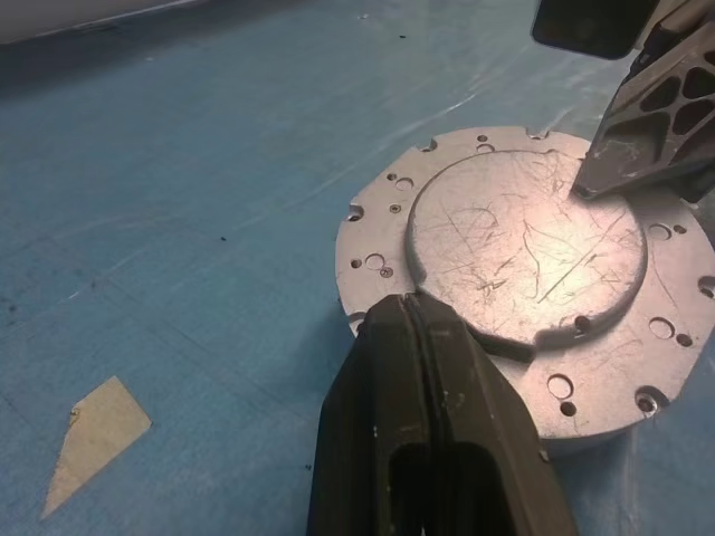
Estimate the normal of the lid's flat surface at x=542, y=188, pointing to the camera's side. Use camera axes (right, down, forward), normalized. x=-0.05, y=-0.55, z=-0.83
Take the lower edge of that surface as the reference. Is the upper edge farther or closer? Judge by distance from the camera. Farther
